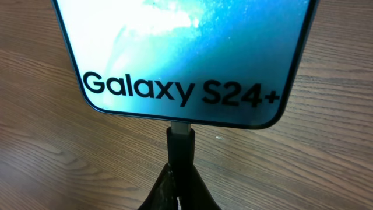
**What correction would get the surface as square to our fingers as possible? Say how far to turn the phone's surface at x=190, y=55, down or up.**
turn it up by 4 degrees

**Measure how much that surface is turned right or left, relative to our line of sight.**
left by 6 degrees

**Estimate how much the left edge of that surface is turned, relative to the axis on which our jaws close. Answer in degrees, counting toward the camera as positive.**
-7

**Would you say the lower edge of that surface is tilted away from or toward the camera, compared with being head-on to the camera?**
away

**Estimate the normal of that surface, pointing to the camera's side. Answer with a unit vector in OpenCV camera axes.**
x=-0.13, y=0.47, z=-0.87

